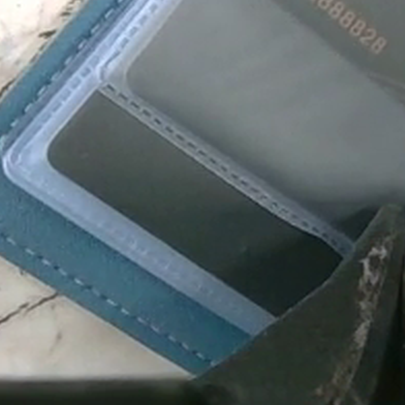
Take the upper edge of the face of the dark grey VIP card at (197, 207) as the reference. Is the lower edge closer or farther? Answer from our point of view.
Farther
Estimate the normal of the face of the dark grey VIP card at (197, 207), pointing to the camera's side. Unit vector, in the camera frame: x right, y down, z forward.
[0.04, 0.29, -0.96]
